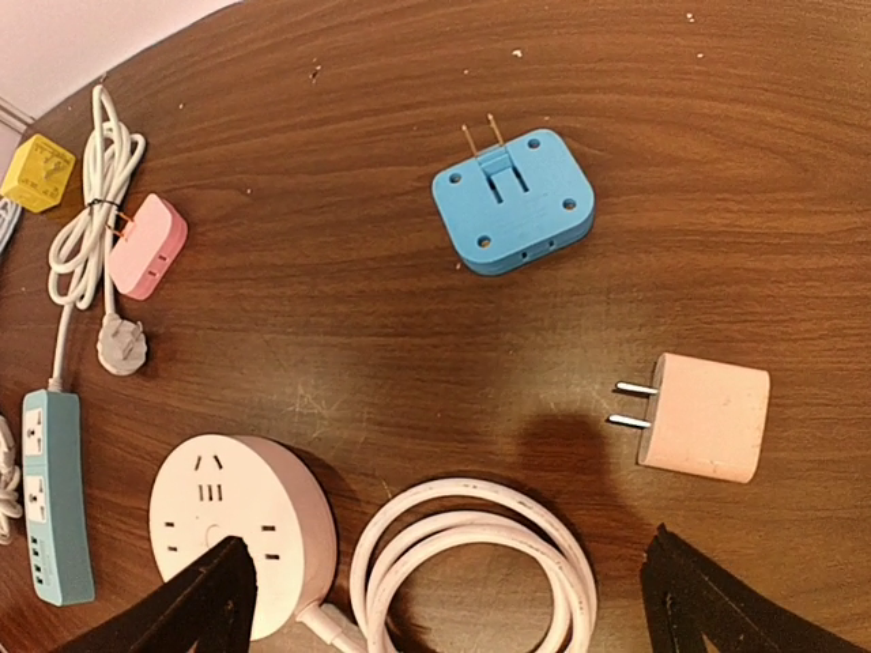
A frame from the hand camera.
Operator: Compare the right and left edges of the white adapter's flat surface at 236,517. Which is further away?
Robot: Left.
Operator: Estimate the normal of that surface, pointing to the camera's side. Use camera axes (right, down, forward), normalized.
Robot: x=-0.29, y=-0.24, z=-0.93
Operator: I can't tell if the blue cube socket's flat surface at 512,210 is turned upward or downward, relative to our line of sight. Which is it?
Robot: Up.
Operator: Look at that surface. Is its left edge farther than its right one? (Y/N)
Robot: Y
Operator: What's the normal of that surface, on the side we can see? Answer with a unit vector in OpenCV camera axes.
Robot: x=-0.29, y=-0.24, z=-0.93
